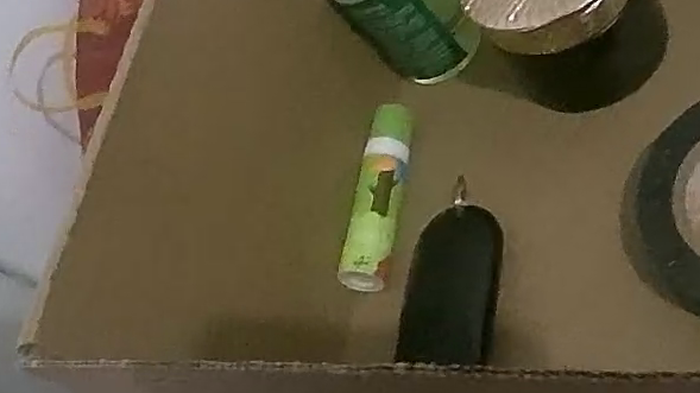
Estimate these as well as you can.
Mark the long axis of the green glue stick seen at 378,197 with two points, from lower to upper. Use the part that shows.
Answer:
359,292 and 394,103
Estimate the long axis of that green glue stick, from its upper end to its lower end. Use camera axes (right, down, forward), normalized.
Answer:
x=-0.18, y=0.87, z=-0.45
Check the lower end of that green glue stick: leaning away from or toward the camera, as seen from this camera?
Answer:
toward
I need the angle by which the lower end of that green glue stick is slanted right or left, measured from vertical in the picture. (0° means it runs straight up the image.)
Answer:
11 deg left
